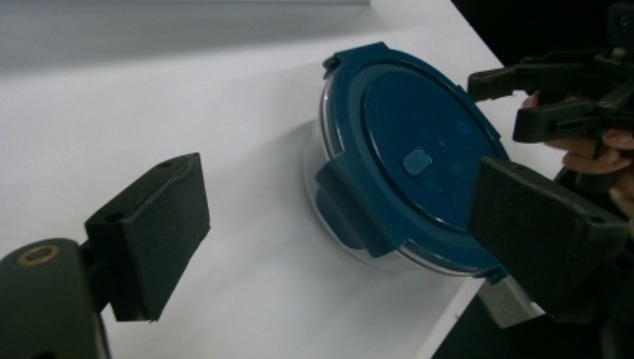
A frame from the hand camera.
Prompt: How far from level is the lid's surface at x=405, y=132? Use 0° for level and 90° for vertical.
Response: 2 degrees

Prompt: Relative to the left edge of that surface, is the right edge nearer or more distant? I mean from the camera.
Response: more distant

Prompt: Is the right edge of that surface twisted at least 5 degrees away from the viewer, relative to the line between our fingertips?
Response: yes

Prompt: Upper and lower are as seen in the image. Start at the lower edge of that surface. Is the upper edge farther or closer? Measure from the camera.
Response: farther

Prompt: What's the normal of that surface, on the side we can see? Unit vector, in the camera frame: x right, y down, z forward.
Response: [0.45, -0.43, -0.78]

